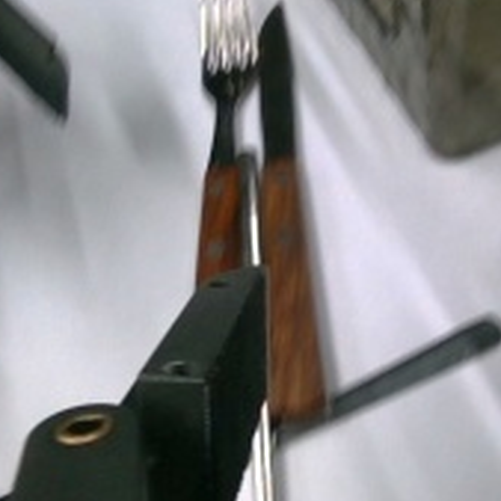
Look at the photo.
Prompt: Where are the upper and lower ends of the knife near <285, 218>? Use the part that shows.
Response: <271, 7> and <298, 419>

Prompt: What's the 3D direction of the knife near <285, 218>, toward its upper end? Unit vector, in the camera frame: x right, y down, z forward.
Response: x=-0.01, y=-0.78, z=0.63

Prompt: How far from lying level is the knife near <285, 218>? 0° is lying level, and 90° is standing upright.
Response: 3 degrees

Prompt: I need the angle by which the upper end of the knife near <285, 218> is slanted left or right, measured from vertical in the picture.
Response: 4 degrees left

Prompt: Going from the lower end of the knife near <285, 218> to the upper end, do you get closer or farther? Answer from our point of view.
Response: farther

